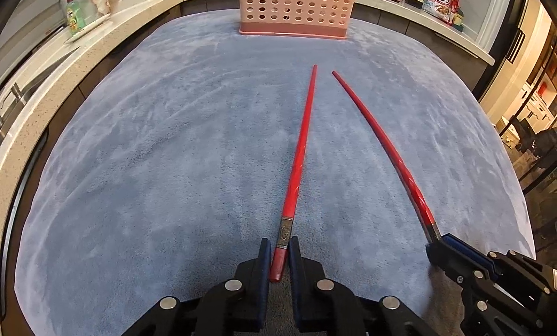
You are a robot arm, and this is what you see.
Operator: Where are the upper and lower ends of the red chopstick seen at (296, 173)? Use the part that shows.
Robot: (315, 64) and (274, 282)
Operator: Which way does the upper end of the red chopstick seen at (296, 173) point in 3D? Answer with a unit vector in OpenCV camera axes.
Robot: [0.20, -0.80, 0.56]
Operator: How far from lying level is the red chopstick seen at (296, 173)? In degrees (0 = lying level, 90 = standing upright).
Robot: 1 degree
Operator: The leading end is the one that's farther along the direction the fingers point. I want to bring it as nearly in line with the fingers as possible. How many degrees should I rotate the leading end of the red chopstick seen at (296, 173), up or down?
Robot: turn it down by 45 degrees
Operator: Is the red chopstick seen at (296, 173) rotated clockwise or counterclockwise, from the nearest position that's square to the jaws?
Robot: clockwise
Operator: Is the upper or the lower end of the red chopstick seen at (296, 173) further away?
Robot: the upper end
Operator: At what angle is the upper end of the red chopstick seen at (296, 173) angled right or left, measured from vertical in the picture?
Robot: right by 11 degrees
